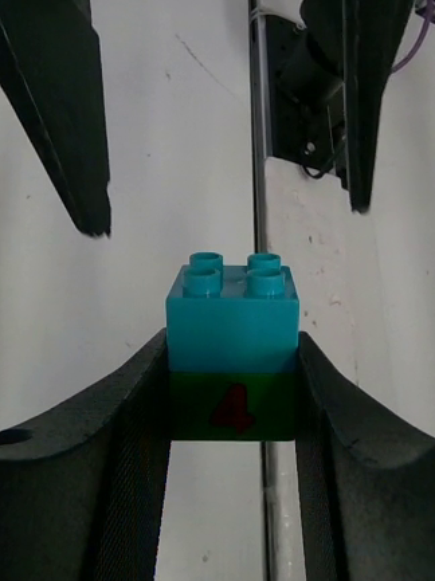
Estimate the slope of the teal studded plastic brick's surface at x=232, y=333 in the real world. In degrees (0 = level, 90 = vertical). 47 deg
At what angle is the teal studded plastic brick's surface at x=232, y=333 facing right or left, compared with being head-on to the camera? 1 deg left
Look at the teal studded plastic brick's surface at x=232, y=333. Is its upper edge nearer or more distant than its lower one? nearer
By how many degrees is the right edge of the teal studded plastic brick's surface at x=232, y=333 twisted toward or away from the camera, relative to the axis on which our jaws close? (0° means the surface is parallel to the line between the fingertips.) 2 deg away
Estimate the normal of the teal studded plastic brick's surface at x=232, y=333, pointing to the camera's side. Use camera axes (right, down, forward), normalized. [-0.05, 0.31, -0.95]
